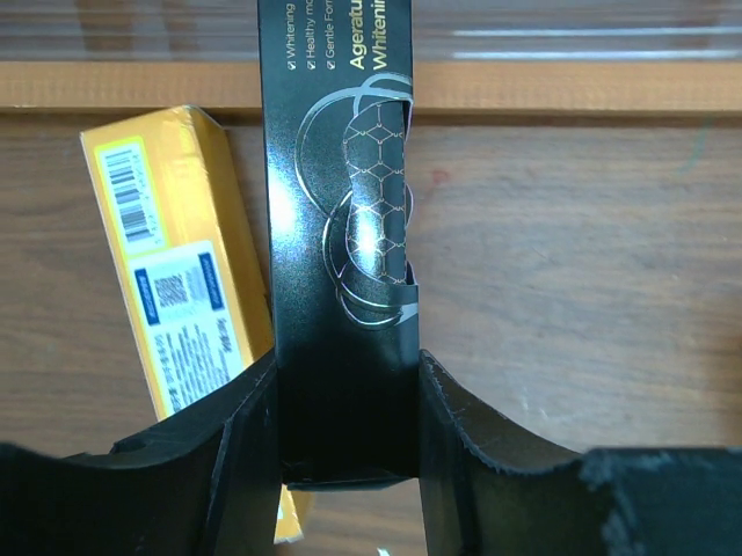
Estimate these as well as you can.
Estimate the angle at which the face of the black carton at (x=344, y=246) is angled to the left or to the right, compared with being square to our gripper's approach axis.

2 deg right

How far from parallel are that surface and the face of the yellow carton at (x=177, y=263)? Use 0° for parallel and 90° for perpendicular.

3 deg

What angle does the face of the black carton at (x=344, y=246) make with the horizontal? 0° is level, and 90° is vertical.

4 deg

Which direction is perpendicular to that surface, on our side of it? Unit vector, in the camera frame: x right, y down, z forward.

[0.02, 0.06, -1.00]

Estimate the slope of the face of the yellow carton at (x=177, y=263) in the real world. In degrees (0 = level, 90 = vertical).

1 deg

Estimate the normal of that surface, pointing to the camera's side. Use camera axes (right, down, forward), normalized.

[-0.04, 0.06, -1.00]

